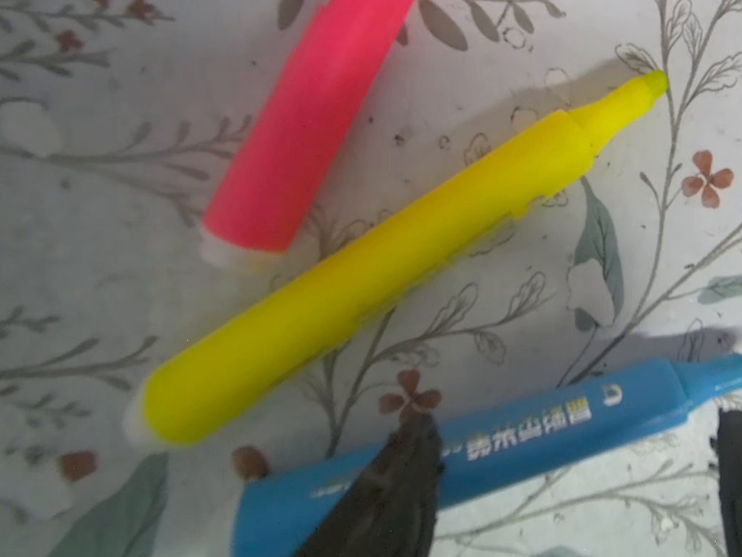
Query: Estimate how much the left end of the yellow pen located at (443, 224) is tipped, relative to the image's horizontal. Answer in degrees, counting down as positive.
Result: 34
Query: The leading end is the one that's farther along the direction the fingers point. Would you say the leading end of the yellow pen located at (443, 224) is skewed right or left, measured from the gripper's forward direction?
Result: right
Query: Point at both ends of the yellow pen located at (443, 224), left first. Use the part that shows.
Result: (125, 435) and (665, 76)
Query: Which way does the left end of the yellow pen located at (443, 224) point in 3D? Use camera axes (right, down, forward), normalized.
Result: [-0.82, 0.53, 0.22]
